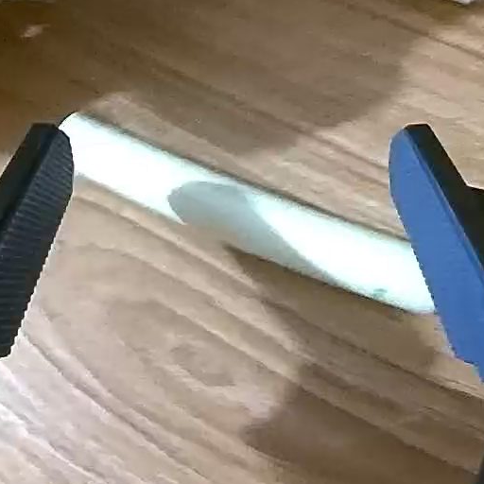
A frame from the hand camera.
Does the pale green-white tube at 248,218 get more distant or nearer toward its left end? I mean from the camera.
More distant
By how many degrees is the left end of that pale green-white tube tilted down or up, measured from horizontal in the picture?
22° up
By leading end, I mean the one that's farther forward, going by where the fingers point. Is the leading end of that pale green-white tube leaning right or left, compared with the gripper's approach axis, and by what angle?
63° left
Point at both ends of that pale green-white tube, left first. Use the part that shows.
59,132 and 443,287
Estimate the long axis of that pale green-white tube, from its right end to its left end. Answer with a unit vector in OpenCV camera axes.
[-0.89, -0.39, 0.24]
